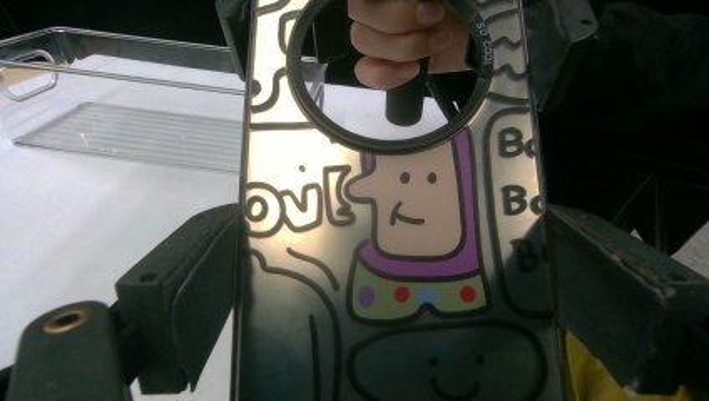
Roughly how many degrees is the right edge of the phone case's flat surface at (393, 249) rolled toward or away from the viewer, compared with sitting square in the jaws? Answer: 0°
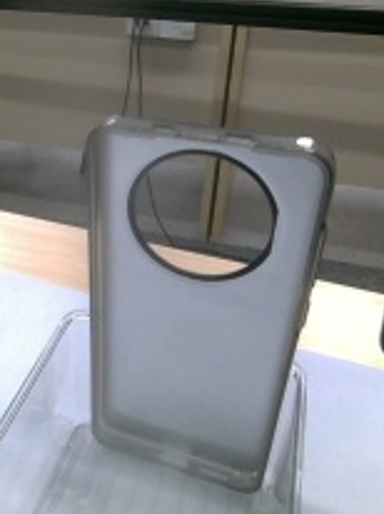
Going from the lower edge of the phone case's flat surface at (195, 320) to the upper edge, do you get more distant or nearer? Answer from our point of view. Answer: nearer
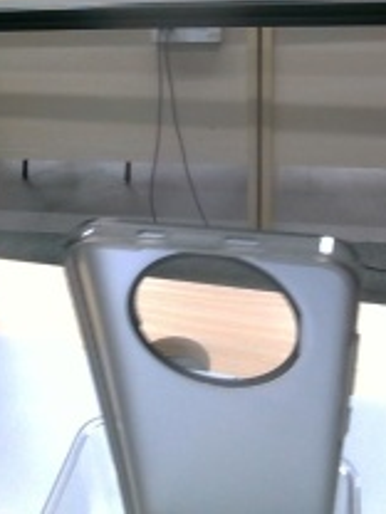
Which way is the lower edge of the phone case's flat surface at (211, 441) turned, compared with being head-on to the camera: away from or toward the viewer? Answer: away from the viewer
